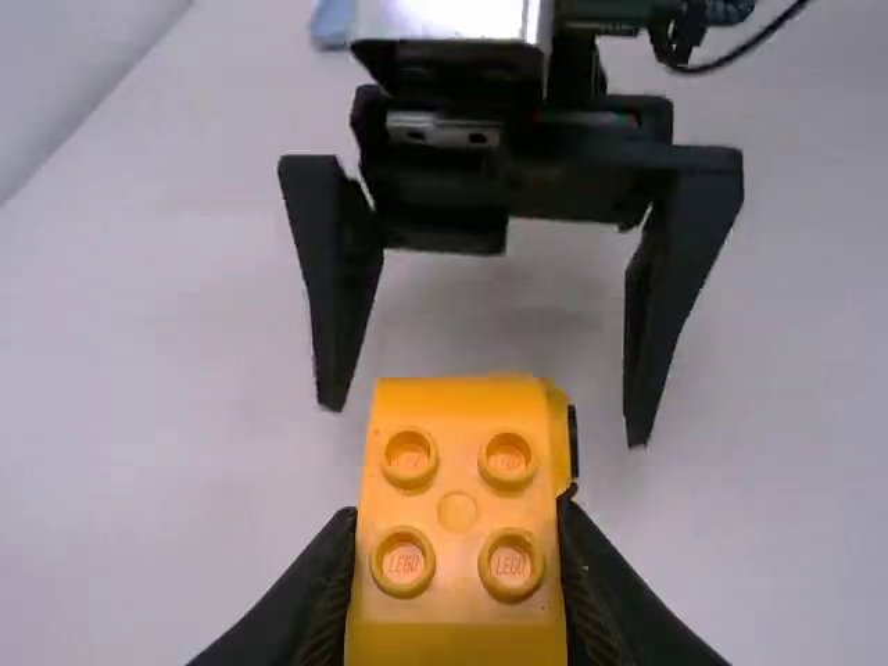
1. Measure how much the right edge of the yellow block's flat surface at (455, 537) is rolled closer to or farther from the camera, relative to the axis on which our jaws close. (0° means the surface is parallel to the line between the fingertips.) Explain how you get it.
Normal (right, down, forward): [-0.03, -0.53, -0.84]
Line between the fingertips: [1.00, -0.01, -0.03]
Result: 0°
